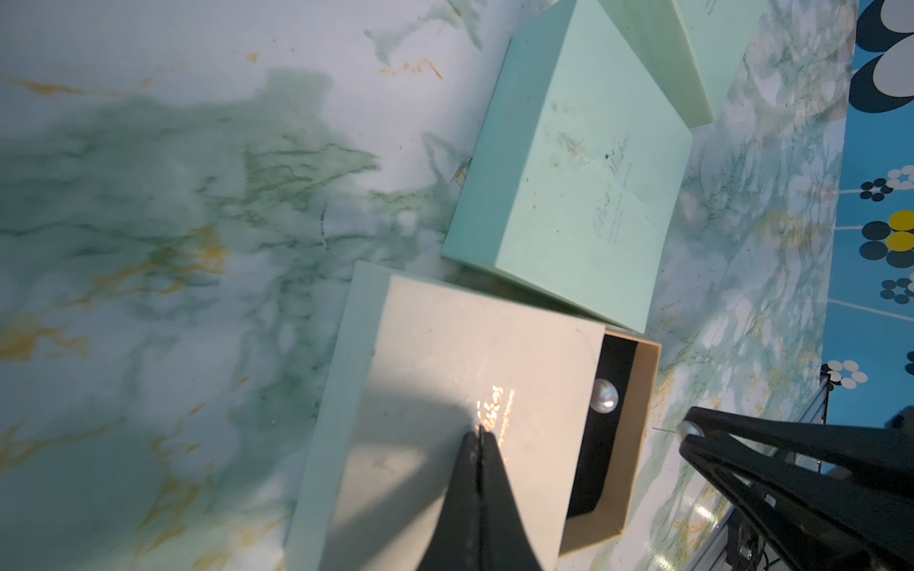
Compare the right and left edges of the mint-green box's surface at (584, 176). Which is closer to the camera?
the left edge
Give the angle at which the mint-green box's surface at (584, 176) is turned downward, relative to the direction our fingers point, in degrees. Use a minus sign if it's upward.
-20
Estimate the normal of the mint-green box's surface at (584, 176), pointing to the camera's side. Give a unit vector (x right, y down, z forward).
(0.52, 0.12, -0.85)
